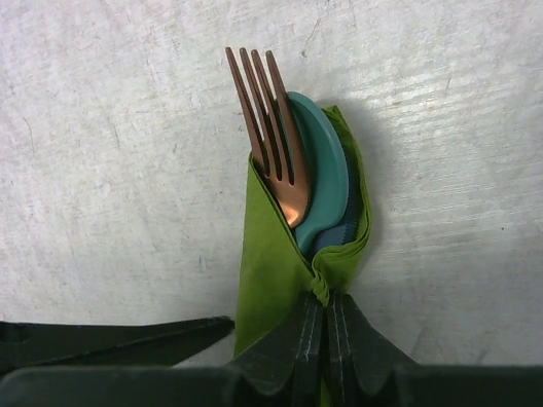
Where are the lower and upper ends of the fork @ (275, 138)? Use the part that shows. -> (302, 225) and (245, 42)
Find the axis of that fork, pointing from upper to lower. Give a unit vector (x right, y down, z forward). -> (0.30, 0.95, -0.04)
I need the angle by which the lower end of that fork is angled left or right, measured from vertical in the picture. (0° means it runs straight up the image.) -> right by 17°
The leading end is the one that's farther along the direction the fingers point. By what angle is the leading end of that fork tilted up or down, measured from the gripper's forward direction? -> up by 46°
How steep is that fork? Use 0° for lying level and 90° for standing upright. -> 1°
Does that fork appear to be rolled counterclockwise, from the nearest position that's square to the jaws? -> yes
